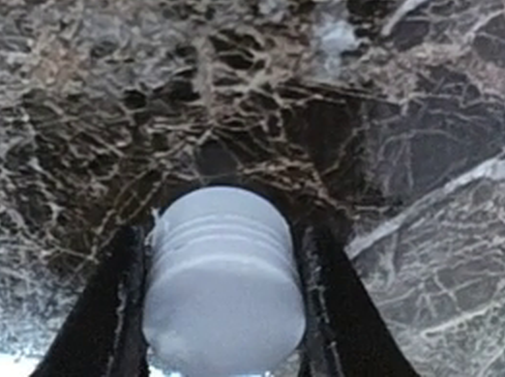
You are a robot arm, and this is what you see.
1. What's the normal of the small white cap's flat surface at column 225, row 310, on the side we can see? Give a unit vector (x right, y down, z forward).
(0.07, 0.31, -0.95)
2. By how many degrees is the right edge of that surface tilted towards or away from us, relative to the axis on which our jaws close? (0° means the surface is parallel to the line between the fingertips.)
1 deg away.
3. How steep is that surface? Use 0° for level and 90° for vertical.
7 deg.
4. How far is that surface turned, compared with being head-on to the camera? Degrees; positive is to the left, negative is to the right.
-2
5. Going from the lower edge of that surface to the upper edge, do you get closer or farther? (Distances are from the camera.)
Closer.
